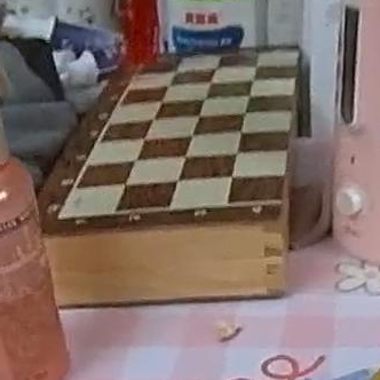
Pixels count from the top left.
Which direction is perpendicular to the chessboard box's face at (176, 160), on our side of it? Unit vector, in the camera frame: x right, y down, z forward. (-0.12, -0.89, -0.45)
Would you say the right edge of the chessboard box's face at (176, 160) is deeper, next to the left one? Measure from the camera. no
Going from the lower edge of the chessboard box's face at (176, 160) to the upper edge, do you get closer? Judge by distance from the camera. no
